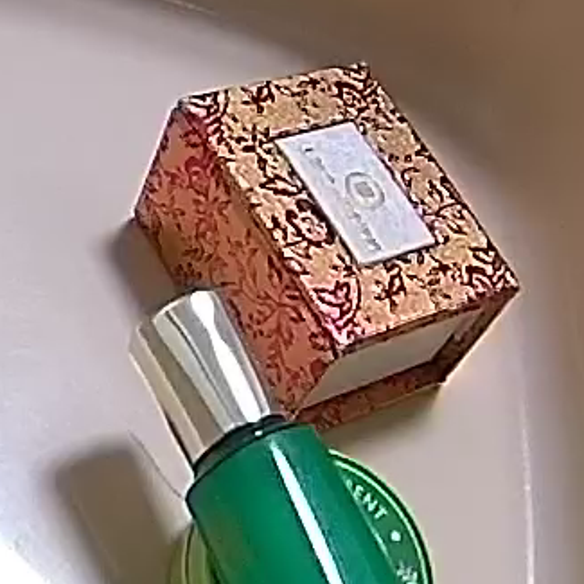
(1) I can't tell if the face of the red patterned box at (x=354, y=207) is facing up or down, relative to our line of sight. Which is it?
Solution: up
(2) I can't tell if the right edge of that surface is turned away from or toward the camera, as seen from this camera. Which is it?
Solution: away
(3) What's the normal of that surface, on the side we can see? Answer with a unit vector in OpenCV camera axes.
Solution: (0.39, -0.57, -0.72)
